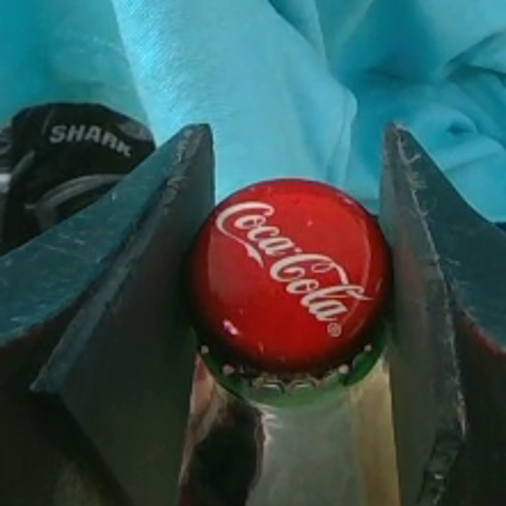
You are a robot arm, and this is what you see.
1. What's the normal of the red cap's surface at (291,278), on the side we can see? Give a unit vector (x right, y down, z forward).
(-0.04, -0.37, -0.93)
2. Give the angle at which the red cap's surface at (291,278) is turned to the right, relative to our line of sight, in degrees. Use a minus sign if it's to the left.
0
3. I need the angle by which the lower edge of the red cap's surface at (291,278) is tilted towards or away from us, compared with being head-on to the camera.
towards us by 20°
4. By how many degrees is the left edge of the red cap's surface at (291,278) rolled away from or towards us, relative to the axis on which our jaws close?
towards us by 2°
